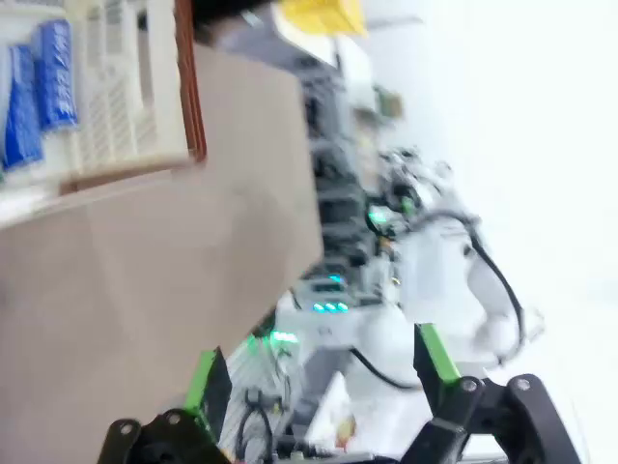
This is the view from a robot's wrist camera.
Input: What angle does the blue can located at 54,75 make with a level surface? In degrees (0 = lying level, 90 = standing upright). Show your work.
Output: Ends: upper 53,20; lower 60,130
Axis, lower to upper (right, down, forward): [-0.16, -0.96, -0.24]
Up: [0.93, -0.06, -0.36]
Result: 1 deg
